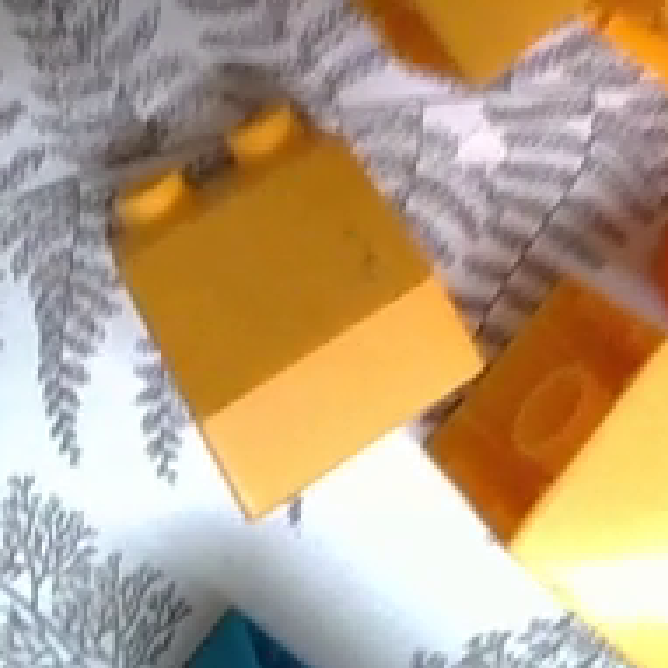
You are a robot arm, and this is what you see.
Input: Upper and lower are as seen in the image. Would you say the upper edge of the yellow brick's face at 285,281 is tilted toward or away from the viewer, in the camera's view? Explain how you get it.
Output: Normal (right, down, forward): x=-0.22, y=-0.35, z=-0.91
Result: Away from the viewer
